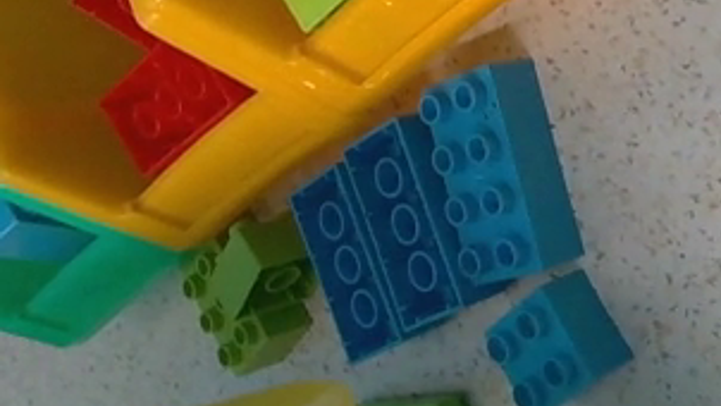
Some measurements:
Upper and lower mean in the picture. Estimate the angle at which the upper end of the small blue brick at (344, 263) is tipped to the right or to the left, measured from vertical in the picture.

left by 21 deg

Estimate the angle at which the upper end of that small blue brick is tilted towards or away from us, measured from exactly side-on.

away by 5 deg

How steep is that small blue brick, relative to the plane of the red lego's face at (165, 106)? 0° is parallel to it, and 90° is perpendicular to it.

8 deg

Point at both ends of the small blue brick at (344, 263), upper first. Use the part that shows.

(311, 174) and (377, 352)

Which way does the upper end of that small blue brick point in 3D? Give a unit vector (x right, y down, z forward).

(-0.35, -0.93, 0.13)

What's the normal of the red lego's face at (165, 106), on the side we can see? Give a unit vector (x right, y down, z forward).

(-0.72, 0.34, -0.61)

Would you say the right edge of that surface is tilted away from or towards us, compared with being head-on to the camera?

towards

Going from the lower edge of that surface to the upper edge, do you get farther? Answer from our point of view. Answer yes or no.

no

